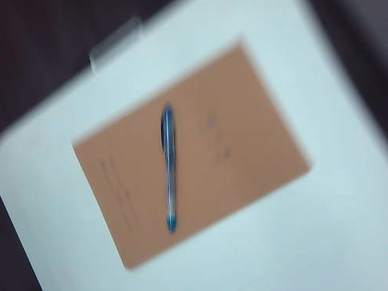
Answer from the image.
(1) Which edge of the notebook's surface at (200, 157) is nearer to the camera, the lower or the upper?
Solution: the lower edge
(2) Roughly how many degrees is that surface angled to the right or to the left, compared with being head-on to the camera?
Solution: 13 deg to the left
